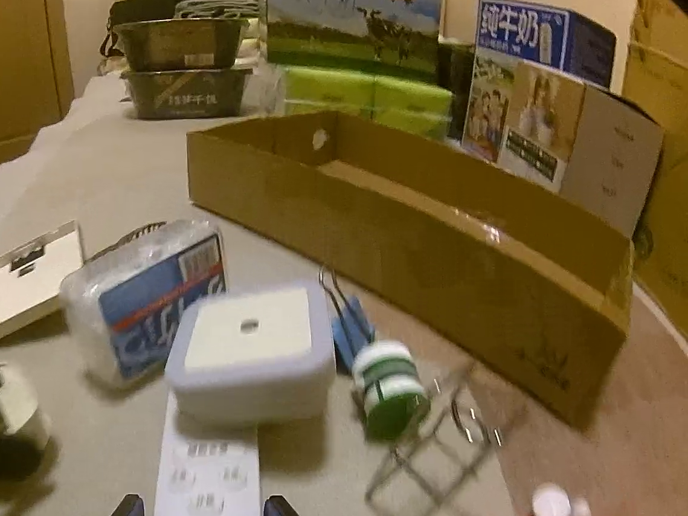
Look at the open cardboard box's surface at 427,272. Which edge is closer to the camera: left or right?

right

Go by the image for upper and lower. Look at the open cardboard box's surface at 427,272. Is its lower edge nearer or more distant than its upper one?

more distant

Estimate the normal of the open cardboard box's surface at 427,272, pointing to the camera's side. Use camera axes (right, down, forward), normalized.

[-0.57, 0.33, -0.76]

